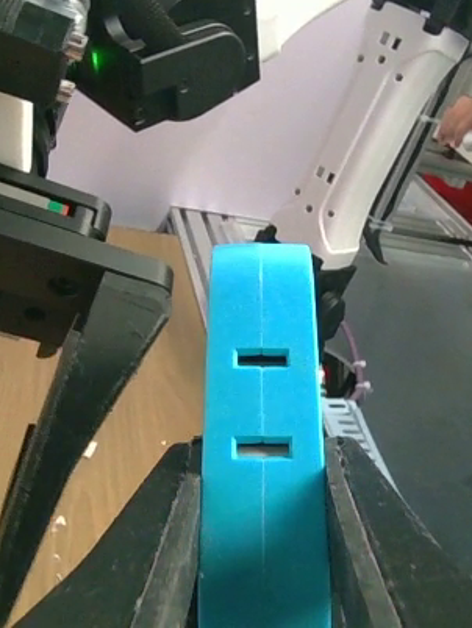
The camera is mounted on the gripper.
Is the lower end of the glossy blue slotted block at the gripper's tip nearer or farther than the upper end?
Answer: Nearer.
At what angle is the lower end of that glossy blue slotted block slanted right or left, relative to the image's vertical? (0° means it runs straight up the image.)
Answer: 0 degrees.
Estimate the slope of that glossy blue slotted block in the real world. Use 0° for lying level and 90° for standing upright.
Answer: 27 degrees.
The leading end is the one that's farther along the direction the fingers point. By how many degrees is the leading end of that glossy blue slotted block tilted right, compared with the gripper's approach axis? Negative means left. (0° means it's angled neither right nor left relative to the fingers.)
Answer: 1
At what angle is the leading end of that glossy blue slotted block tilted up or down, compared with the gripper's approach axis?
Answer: 33 degrees up.
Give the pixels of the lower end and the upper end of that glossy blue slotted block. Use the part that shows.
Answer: (264, 627) and (264, 244)
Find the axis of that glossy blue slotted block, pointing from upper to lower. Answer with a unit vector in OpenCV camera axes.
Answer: [-0.02, 0.90, -0.44]
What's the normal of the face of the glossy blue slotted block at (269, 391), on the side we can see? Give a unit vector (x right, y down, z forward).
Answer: [-0.03, -0.45, -0.89]
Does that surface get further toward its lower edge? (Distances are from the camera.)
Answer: No.
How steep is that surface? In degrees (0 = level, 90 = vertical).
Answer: 33 degrees.
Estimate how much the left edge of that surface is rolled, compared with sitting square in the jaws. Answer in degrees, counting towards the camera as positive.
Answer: 1
